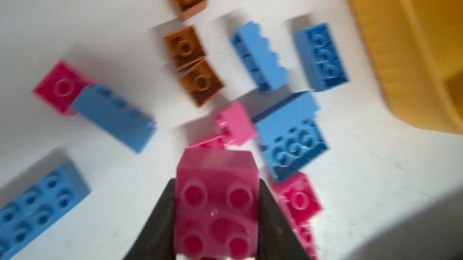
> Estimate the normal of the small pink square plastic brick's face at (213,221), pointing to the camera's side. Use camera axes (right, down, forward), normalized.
x=0.08, y=0.09, z=-0.99
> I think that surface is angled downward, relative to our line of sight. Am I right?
Yes
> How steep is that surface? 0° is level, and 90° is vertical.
9°
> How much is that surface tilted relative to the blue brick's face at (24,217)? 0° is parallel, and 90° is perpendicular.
10°
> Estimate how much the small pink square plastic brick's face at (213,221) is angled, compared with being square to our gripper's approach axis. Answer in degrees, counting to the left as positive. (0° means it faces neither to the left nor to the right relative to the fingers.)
0
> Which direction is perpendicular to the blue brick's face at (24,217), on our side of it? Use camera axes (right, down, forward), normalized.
x=0.26, y=0.05, z=-0.97
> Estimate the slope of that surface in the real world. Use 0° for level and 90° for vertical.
1°
